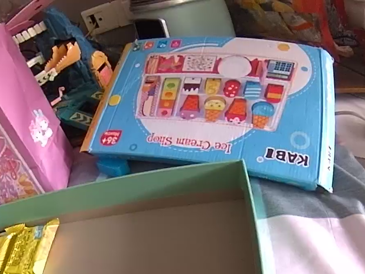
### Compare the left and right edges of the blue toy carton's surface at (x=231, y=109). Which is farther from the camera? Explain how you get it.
Normal (right, down, forward): x=-0.27, y=-0.51, z=-0.82
Result: left

